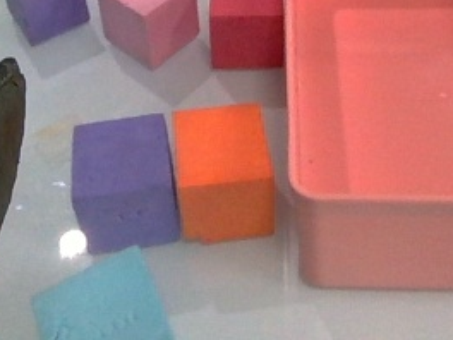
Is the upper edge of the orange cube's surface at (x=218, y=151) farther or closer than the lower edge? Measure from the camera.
Farther
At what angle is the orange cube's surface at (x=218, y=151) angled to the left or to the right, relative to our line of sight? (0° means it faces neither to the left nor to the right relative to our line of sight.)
Left by 5°
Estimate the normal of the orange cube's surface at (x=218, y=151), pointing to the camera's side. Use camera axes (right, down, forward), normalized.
[-0.06, -0.59, -0.81]
